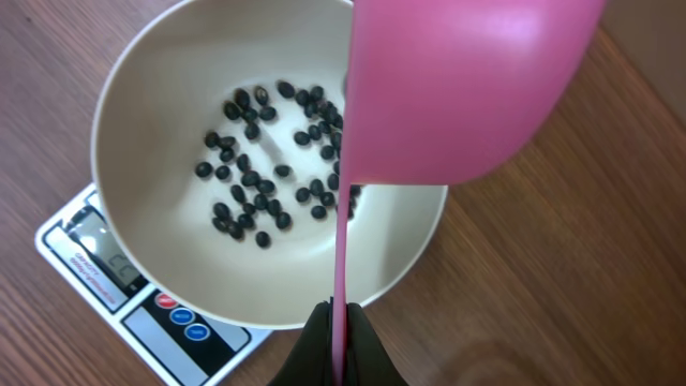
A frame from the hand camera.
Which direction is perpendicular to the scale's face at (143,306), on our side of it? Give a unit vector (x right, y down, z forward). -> [0.10, -0.02, -0.99]
